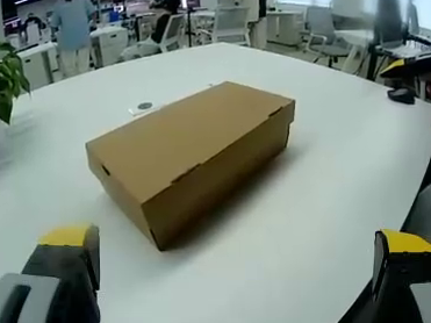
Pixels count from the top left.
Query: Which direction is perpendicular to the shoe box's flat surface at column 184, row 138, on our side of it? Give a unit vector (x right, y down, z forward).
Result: [-0.05, -0.78, -0.62]
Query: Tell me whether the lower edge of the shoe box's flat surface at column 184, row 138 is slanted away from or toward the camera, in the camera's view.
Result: toward
